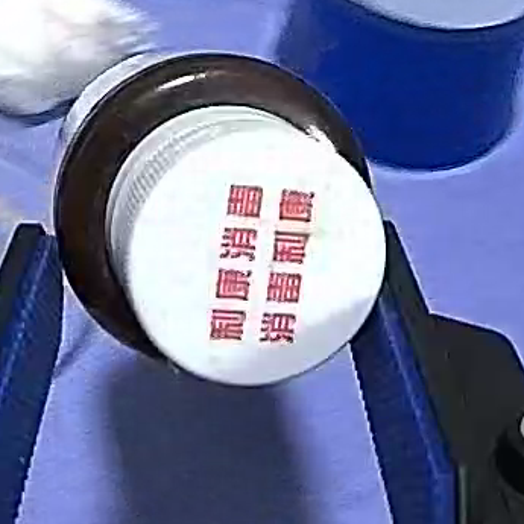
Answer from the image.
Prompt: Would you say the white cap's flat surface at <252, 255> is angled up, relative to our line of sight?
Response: no

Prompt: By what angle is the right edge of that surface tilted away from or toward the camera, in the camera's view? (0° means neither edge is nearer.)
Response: 10 degrees away from the camera

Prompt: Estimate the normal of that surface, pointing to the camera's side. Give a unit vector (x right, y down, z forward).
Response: [0.18, 0.17, -0.97]

